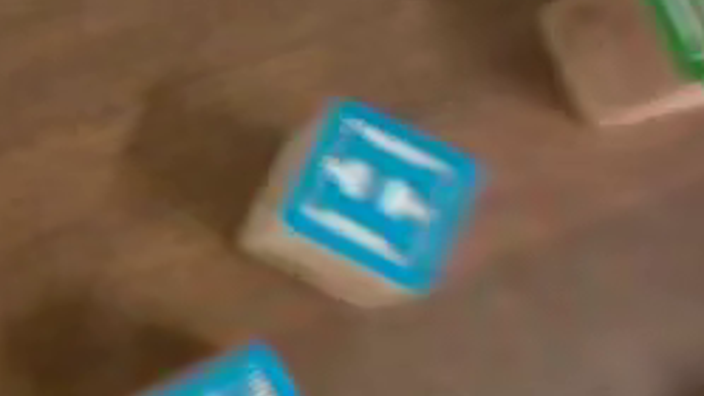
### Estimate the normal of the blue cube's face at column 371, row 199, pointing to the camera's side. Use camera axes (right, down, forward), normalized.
x=0.30, y=-0.24, z=-0.92

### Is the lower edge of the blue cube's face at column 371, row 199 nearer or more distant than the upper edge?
Nearer

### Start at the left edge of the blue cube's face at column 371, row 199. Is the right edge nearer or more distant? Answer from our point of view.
More distant

